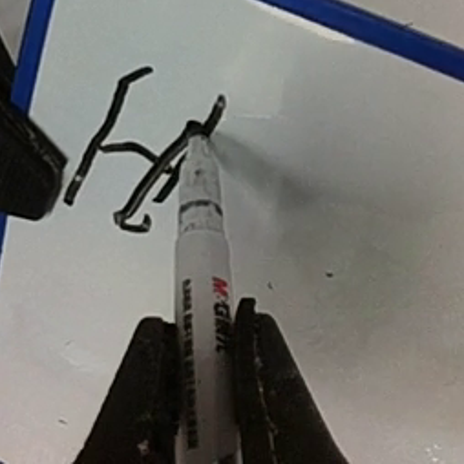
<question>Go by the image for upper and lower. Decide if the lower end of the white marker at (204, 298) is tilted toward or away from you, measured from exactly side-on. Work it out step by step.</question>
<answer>Ends: lower (212, 463); upper (197, 134)
Axis, upper to lower (right, down, forward): (0.07, 0.65, -0.76)
Result: toward</answer>
